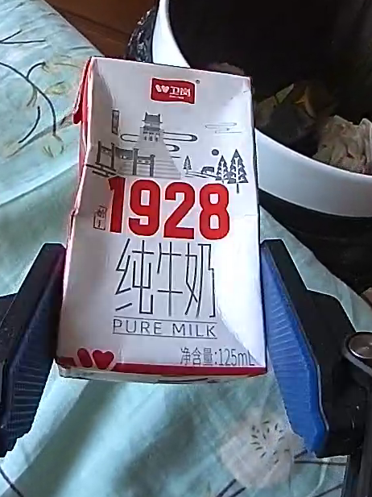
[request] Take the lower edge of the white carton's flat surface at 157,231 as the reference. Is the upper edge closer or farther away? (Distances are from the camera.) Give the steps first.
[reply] Normal (right, down, forward): x=0.19, y=-0.33, z=-0.93
Result: Farther away.
